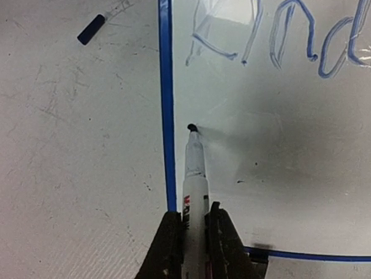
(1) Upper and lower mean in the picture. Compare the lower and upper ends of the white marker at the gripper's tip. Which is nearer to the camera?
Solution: Lower
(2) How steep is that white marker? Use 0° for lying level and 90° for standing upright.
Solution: 35 degrees
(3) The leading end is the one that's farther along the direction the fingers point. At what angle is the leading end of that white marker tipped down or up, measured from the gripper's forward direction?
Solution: 6 degrees down
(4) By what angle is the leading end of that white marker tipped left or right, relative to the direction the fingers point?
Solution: 0 degrees
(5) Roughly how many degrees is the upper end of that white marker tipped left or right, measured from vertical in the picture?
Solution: 0 degrees
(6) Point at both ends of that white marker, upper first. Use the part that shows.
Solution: <194, 124> and <195, 278>
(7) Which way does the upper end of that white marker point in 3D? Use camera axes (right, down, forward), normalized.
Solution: (0.03, -0.54, 0.84)
